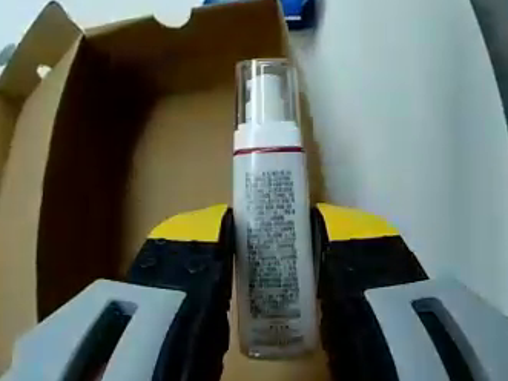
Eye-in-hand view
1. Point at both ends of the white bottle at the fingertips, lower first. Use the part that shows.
(x=282, y=358) and (x=264, y=60)
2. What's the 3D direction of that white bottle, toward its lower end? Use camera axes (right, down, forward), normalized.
x=0.03, y=0.98, z=-0.21
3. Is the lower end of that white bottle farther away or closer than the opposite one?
closer
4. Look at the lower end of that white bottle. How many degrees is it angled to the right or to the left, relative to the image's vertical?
right by 3°
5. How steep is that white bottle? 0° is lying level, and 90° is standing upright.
6°
